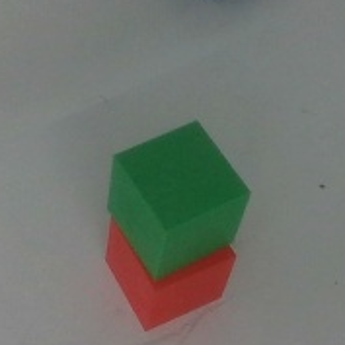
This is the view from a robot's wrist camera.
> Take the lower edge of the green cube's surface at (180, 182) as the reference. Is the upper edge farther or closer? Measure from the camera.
farther
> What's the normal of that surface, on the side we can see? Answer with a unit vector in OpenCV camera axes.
(0.08, -0.51, -0.86)
